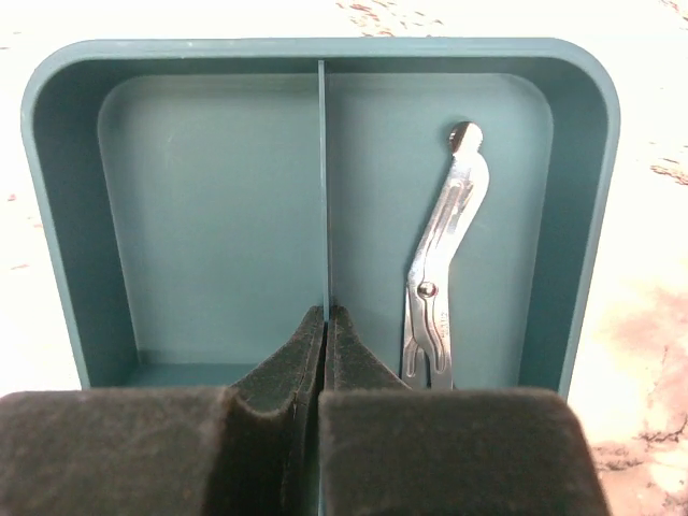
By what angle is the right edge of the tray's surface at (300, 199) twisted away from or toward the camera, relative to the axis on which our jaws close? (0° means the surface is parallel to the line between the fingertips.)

2° away.

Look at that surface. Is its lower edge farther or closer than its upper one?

Farther.

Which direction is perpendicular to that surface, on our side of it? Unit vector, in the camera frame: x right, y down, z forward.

[0.02, 0.32, -0.95]

